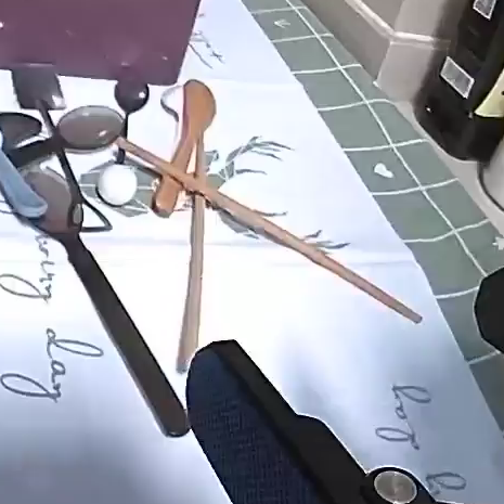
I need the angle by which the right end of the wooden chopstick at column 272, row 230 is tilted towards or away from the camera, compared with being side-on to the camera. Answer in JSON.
{"direction": "away", "degrees": 3}
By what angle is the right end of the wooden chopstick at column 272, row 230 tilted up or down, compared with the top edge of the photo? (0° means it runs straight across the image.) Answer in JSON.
{"direction": "down", "degrees": 30}
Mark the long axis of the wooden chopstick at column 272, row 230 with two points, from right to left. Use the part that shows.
column 421, row 320 and column 116, row 143
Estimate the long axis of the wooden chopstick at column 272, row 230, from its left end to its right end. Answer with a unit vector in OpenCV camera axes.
(0.87, 0.49, 0.04)
